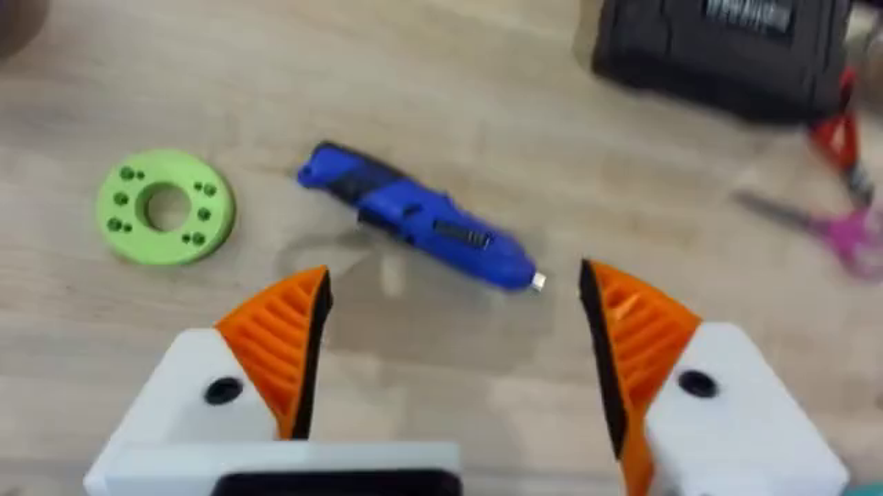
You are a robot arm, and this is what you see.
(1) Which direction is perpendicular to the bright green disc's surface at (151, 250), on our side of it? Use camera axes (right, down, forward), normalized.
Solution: (0.18, -0.03, -0.98)
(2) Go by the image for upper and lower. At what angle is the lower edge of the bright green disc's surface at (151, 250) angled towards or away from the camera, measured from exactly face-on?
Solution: 1 degree towards the camera
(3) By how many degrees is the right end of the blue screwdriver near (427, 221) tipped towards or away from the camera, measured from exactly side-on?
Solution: 1 degree away from the camera
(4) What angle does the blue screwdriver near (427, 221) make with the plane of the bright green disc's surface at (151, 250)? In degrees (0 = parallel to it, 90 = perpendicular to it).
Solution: 4 degrees
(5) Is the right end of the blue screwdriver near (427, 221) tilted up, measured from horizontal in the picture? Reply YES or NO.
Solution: NO
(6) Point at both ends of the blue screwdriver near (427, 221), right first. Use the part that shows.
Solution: (542, 286) and (309, 153)
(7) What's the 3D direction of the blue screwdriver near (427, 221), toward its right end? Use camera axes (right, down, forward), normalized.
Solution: (0.87, 0.49, 0.07)
